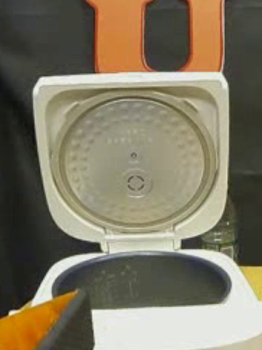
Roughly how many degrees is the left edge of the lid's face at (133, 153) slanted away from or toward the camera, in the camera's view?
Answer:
4° away
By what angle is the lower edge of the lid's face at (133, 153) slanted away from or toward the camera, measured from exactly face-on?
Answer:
25° away
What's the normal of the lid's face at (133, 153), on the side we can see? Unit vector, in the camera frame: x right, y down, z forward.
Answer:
x=-0.06, y=0.46, z=-0.88
